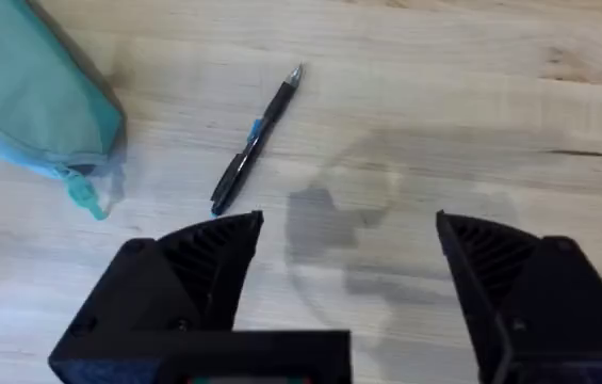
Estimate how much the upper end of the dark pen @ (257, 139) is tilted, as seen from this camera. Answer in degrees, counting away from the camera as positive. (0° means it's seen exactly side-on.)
-6
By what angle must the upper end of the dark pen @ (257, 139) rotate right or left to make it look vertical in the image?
turn it left by 31°
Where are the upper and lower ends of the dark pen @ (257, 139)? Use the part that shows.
(302, 64) and (212, 213)
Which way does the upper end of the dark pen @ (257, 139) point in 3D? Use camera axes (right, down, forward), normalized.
[0.52, -0.84, -0.15]
